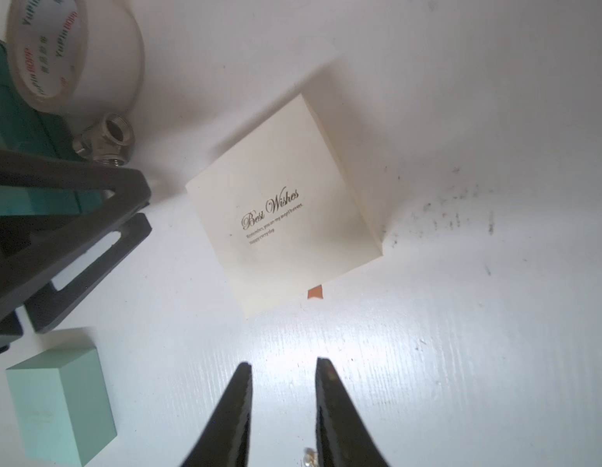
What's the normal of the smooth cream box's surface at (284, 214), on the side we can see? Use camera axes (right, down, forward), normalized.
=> (-0.22, 0.14, -0.96)
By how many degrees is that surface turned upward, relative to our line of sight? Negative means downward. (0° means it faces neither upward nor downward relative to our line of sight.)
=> -5
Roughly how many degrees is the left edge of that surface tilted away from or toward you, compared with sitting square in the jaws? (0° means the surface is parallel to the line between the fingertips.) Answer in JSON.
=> {"direction": "away", "degrees": 18}
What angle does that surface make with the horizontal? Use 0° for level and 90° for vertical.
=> 1°
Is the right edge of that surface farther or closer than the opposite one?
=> closer
